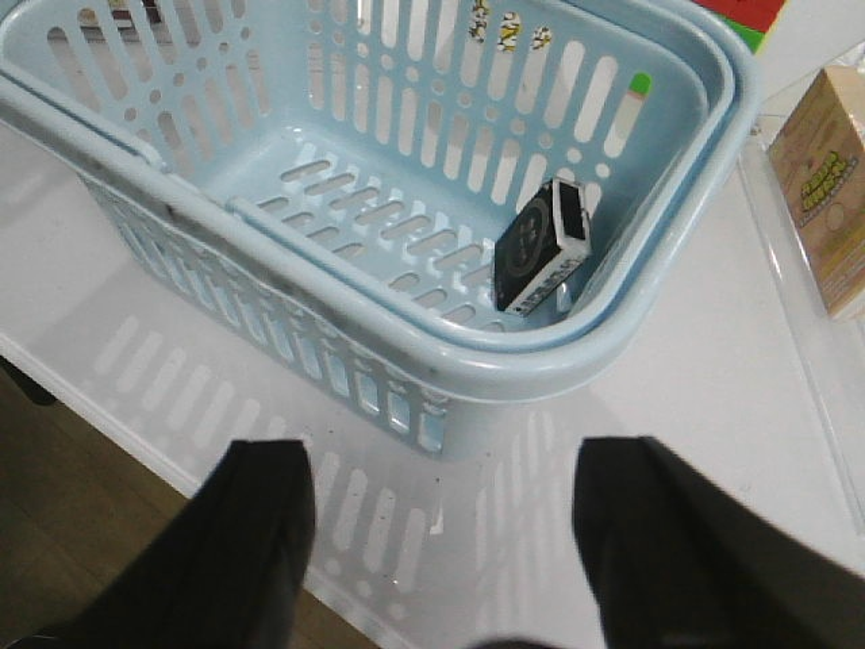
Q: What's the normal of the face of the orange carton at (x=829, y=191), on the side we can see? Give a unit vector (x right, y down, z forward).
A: [-1.00, -0.04, -0.08]
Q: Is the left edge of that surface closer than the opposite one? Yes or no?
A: No.
